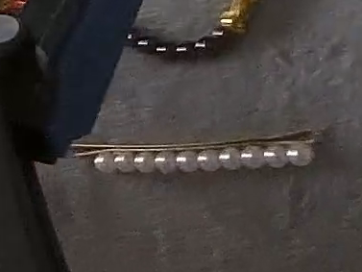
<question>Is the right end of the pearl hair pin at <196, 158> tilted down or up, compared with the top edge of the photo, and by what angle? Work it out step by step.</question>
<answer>Ends: right <318, 147>; left <73, 158>
Result: 3° up</answer>
